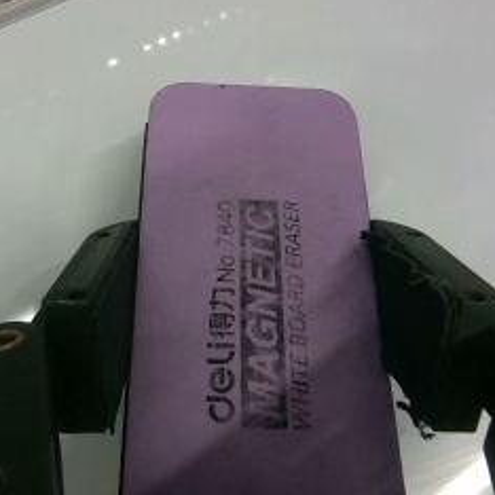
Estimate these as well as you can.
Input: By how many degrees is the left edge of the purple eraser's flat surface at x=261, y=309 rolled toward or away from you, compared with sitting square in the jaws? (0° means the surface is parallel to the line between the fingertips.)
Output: 3° toward
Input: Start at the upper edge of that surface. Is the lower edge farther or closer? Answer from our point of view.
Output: closer
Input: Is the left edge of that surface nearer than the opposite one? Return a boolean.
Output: true
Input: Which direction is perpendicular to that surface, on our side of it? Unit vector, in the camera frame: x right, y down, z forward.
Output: [0.14, -0.36, -0.92]
